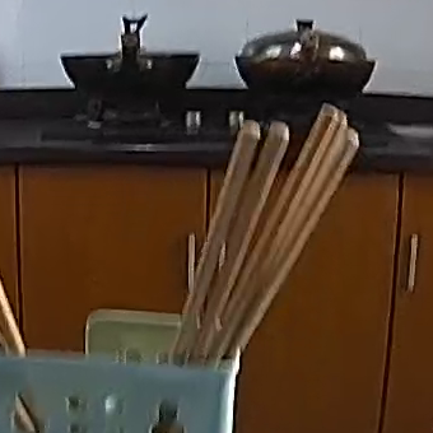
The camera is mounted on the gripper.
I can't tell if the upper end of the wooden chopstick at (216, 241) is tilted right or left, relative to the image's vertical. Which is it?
Right.

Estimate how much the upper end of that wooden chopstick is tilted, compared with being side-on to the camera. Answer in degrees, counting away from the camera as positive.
-33

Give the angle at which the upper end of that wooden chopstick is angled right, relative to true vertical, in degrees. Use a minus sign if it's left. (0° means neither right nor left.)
14

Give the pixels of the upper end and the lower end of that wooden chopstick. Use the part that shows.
(253, 122) and (178, 361)

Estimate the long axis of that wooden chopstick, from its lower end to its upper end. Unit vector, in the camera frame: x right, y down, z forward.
x=0.25, y=-0.83, z=-0.50

